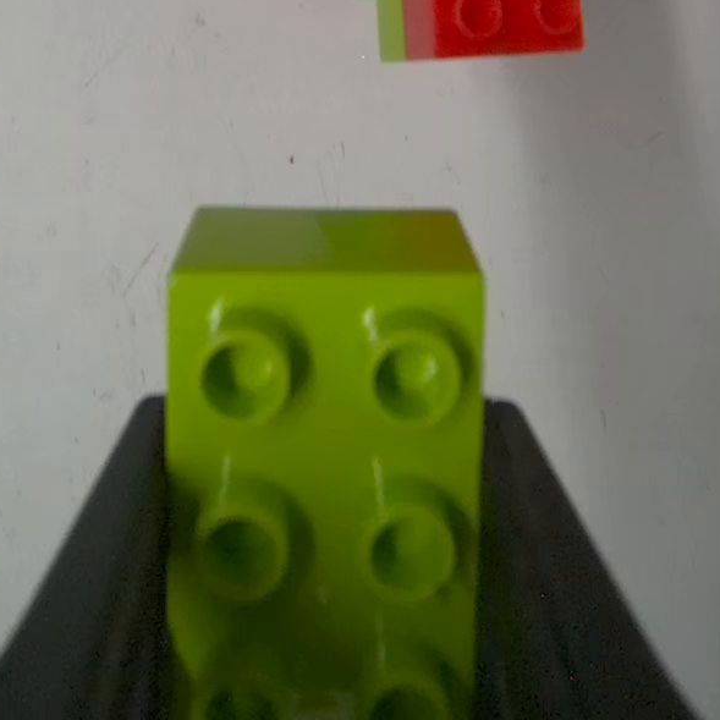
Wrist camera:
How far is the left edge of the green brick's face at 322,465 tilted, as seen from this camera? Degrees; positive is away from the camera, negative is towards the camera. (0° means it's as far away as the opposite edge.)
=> -2
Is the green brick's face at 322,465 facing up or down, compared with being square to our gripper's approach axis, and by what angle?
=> Up by 26 degrees
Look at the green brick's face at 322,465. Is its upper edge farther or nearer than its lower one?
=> Nearer
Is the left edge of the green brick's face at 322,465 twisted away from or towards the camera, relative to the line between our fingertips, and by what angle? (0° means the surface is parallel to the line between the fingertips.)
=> Towards by 3 degrees
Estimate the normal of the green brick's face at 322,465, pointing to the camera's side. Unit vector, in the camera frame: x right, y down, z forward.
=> [0.08, 0.40, -0.92]
